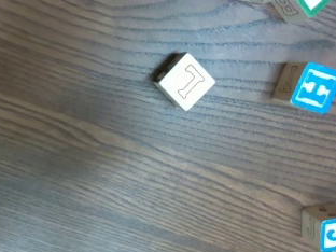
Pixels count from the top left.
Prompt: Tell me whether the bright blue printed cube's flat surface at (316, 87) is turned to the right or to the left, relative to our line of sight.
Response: Right

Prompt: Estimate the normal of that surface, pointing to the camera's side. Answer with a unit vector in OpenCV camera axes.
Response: x=0.17, y=0.16, z=-0.97

